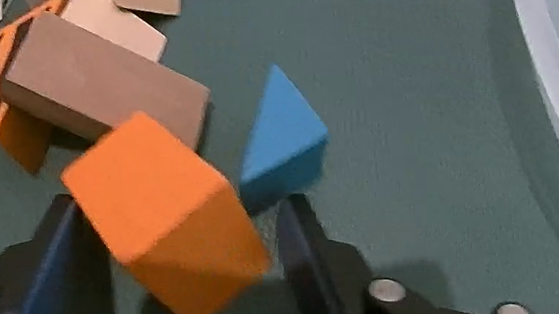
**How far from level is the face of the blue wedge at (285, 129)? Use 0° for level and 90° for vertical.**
5°

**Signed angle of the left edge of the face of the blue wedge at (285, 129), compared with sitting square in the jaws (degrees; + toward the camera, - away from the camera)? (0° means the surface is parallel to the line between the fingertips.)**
-7

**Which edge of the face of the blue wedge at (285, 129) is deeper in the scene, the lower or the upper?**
the upper edge

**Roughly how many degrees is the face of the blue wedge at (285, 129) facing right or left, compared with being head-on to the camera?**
5° right

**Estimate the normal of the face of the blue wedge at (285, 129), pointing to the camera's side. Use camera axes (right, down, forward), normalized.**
[0.06, -0.37, -0.93]

